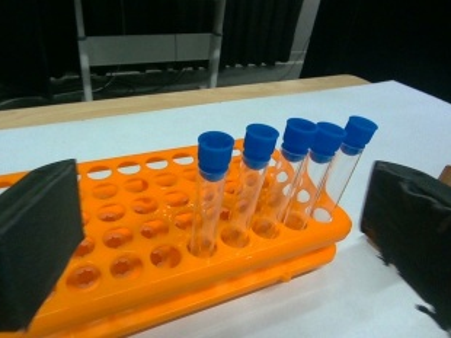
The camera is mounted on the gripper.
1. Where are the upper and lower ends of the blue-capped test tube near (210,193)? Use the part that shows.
(218,131) and (201,257)
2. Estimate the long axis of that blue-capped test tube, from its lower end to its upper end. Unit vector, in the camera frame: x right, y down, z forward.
x=0.13, y=-0.74, z=-0.66
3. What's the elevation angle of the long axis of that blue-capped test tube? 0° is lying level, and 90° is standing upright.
84 degrees
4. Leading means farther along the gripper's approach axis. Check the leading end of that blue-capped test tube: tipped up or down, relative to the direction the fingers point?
down
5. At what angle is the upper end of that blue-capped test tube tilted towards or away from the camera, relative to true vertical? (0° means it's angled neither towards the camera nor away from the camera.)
6 degrees towards
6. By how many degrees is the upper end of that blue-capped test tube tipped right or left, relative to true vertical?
0 degrees
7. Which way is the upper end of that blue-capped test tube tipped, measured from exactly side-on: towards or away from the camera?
towards
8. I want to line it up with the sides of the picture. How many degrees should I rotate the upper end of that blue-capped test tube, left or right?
turn it 8 degrees left
